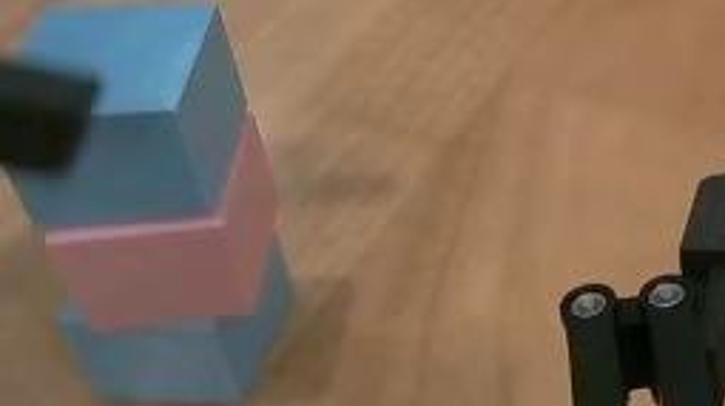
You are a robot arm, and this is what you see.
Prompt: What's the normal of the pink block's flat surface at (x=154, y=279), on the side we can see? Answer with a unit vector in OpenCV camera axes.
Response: (-0.09, 0.73, -0.67)

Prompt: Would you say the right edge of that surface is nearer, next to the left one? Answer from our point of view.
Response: Yes.

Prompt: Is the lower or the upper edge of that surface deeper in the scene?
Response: Lower.

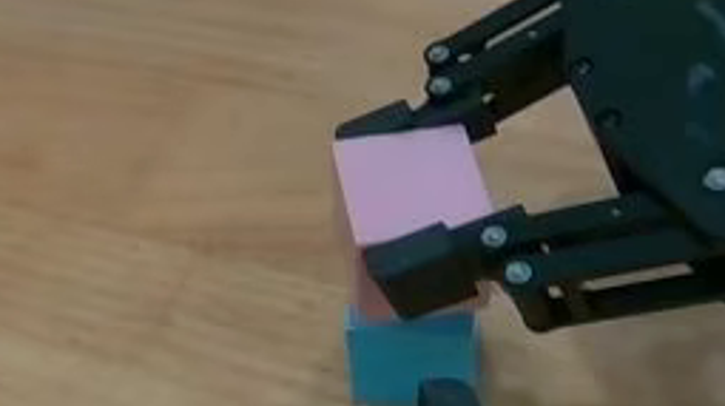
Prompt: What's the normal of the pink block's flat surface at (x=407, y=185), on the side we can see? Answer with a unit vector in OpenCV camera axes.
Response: (-0.12, -0.62, -0.77)

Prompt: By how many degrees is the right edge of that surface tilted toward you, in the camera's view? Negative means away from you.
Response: 7

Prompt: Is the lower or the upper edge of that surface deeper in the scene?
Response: Upper.

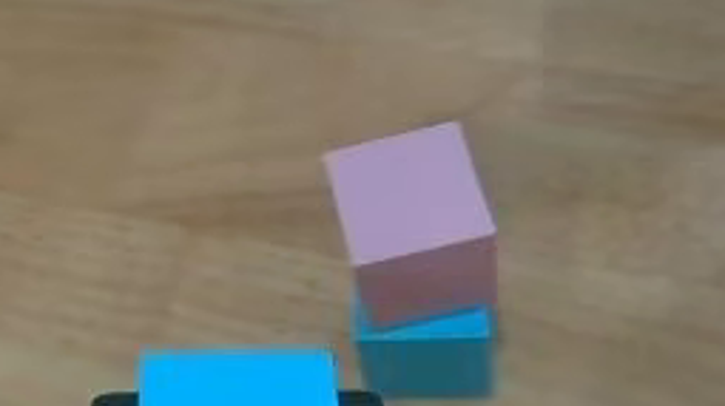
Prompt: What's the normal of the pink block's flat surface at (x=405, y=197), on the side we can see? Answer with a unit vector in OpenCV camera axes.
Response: (-0.12, -0.55, -0.82)

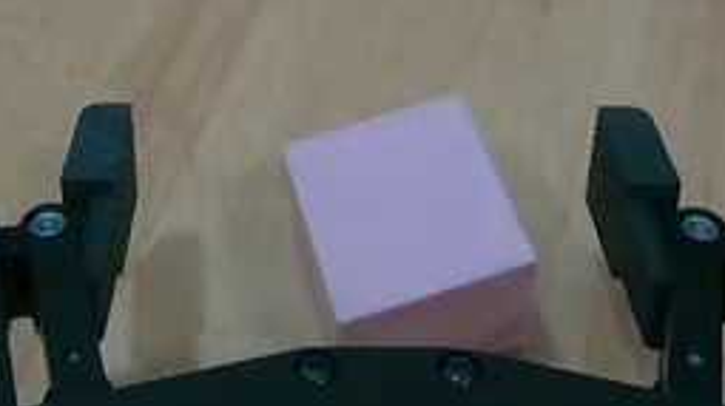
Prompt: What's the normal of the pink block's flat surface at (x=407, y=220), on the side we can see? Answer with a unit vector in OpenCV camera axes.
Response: (-0.04, -0.48, -0.88)

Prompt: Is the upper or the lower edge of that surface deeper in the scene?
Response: Upper.

